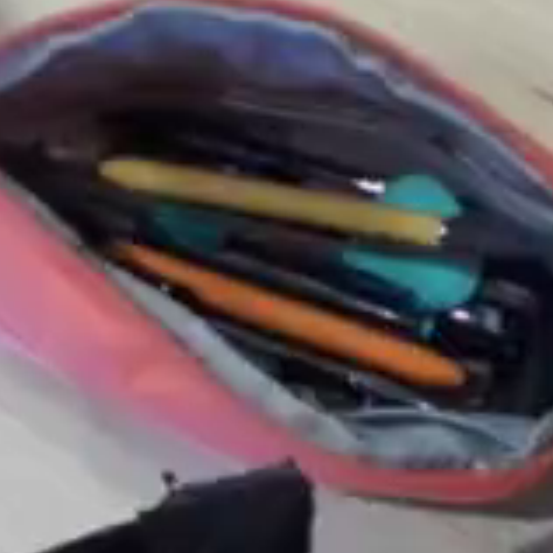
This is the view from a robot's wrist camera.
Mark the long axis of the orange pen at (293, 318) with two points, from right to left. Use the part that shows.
(465, 384) and (109, 248)
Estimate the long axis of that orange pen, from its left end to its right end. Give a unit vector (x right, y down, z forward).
(0.89, 0.34, -0.32)
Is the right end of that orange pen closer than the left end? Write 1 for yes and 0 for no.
1
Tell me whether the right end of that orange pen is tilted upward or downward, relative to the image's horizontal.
Down
